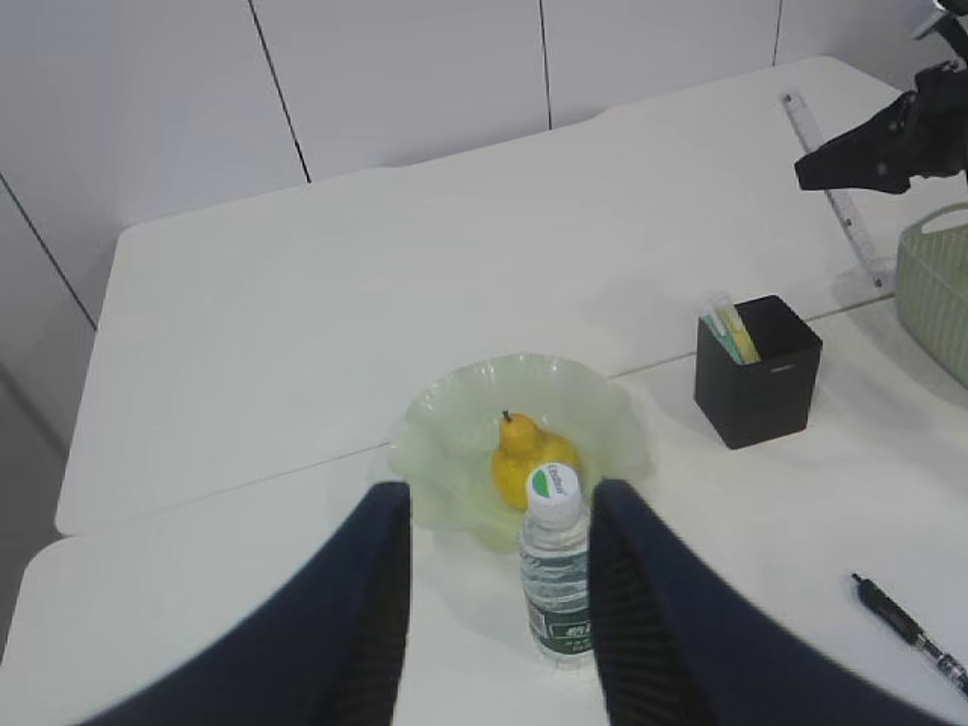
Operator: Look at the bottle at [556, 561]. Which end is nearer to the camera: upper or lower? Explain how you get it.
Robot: Ends: upper [553, 463]; lower [559, 668]
Axis, lower to upper (right, down, forward): (-0.07, -0.82, -0.56)
Result: Upper
